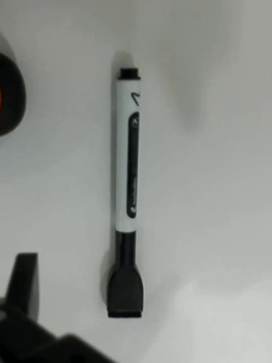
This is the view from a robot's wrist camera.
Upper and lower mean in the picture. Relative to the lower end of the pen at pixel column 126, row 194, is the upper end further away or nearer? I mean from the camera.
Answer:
Nearer
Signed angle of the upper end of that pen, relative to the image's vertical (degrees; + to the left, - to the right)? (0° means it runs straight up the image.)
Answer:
0
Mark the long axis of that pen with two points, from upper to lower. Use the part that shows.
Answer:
column 127, row 68 and column 126, row 317
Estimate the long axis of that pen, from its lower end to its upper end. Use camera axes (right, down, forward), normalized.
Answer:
(0.01, -0.97, -0.25)
